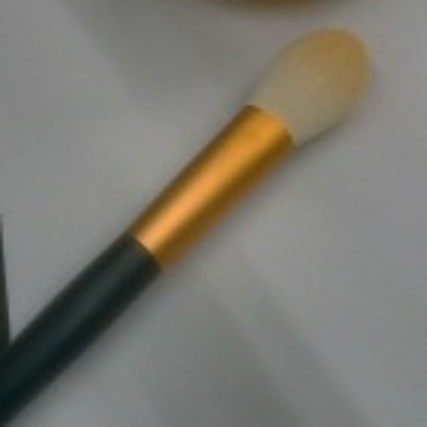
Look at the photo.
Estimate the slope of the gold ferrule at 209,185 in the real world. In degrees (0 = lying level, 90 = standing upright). 1°
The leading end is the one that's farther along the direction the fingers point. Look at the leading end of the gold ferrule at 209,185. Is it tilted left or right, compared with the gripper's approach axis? right
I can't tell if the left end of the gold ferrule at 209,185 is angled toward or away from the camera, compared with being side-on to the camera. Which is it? toward
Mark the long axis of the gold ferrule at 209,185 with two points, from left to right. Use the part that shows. 144,249 and 276,119
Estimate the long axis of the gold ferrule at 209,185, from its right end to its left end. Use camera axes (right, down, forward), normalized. x=-0.66, y=0.66, z=-0.36
